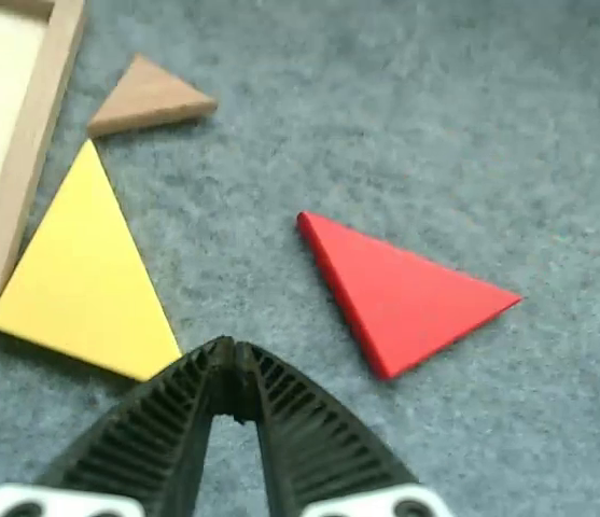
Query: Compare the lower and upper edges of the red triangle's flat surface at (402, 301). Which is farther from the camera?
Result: upper
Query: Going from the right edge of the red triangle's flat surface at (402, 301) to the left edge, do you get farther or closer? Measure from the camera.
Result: closer
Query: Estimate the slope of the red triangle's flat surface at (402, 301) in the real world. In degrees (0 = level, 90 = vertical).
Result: 1°
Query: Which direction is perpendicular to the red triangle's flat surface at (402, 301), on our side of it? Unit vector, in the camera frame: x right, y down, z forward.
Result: [0.29, -0.28, -0.91]
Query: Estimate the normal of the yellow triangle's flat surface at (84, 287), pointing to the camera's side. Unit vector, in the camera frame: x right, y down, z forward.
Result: [0.28, -0.28, -0.92]
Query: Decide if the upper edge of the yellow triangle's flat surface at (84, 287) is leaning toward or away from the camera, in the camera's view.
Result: away
